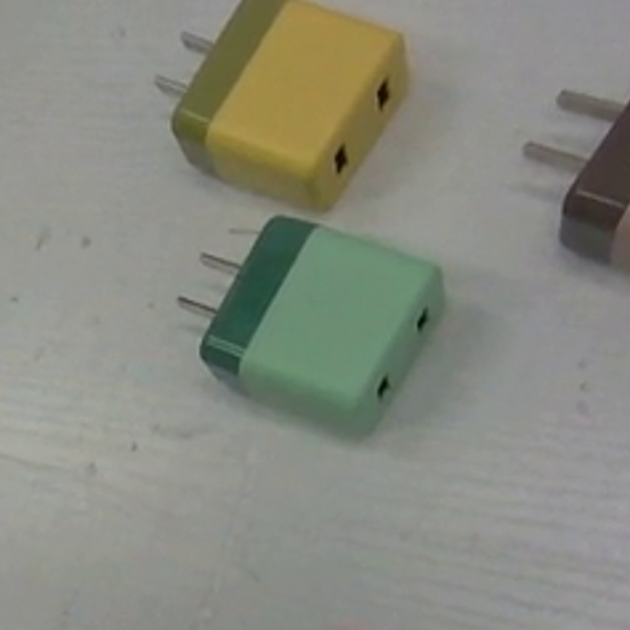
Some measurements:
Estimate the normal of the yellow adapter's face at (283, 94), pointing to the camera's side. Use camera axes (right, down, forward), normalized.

x=-0.15, y=-0.32, z=-0.93

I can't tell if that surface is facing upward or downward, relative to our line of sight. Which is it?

upward

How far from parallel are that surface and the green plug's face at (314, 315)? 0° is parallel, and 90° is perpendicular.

0 degrees

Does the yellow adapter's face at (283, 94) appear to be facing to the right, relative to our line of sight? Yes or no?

no

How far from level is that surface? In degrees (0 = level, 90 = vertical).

3 degrees

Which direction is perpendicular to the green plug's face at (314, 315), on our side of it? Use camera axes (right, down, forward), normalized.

x=-0.15, y=-0.33, z=-0.93

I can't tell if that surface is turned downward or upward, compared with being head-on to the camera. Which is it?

upward

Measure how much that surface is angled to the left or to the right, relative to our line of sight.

9 degrees to the left

